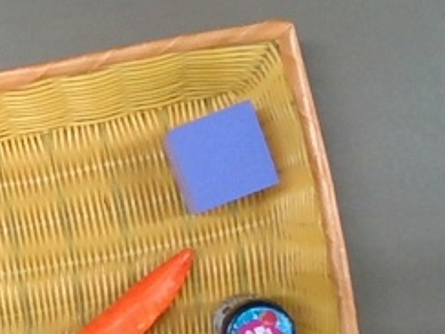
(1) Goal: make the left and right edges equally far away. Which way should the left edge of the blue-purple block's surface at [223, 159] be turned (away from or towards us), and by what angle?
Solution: turn it 6° away from us
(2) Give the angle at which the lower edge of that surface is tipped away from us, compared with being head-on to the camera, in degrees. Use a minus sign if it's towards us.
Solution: -8
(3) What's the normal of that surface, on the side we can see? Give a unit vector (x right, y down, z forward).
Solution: x=0.10, y=-0.13, z=-0.99
